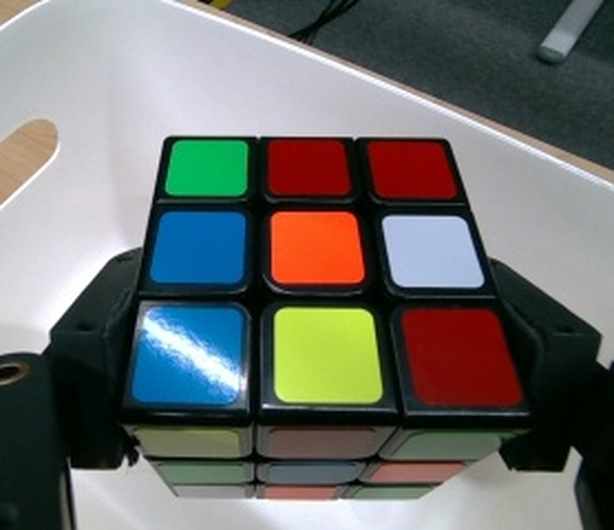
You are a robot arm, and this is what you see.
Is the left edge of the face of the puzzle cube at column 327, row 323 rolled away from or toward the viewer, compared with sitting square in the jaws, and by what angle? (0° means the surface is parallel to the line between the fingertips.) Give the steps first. Normal (right, down, forward): x=0.07, y=-0.53, z=-0.84
Line between the fingertips: x=0.99, y=0.01, z=0.10
Result: 1° away from the viewer
